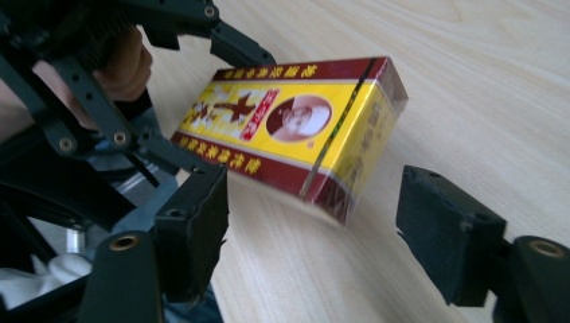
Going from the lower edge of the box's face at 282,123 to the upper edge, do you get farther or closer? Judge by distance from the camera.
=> farther
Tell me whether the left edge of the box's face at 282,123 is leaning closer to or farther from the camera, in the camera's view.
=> farther
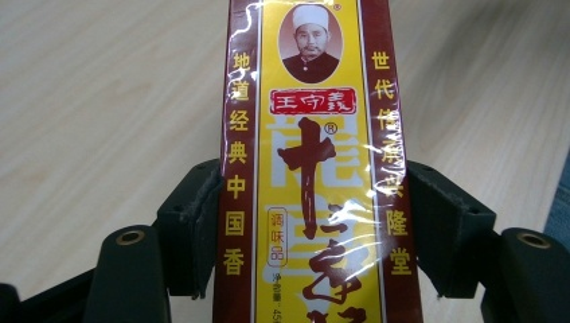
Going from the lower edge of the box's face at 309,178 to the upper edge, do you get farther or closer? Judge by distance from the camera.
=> farther
